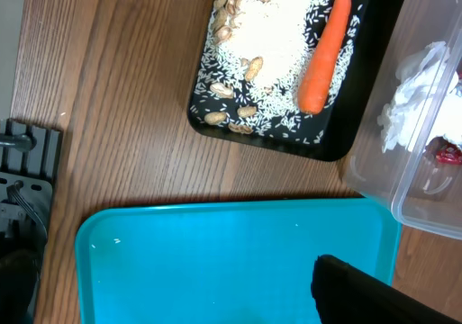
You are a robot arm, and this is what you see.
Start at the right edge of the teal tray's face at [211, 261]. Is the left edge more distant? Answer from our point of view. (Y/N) N
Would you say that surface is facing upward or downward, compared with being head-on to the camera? downward
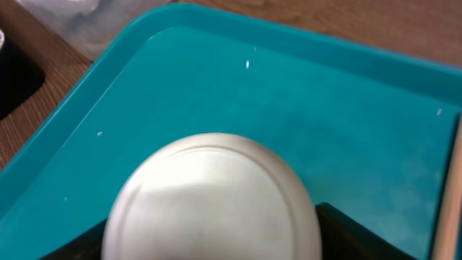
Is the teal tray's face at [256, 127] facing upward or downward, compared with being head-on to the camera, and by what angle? 25 deg upward
